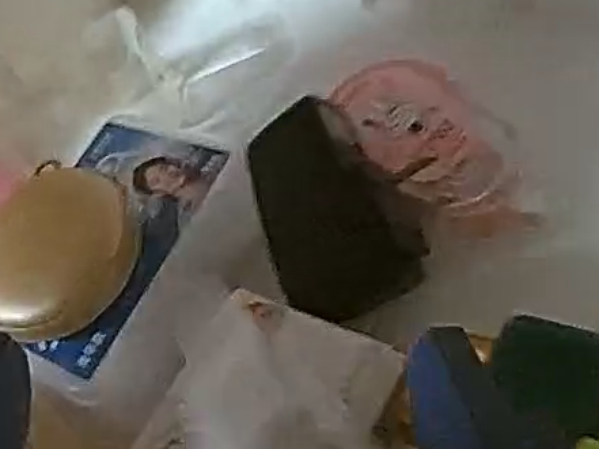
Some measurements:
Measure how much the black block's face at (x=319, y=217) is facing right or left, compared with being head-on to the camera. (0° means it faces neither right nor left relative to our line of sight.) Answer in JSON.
{"direction": "left", "degrees": 15}
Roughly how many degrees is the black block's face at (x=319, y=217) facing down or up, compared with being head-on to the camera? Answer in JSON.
{"direction": "up", "degrees": 20}
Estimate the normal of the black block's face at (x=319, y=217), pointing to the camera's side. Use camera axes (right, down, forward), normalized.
(-0.27, -0.33, -0.91)
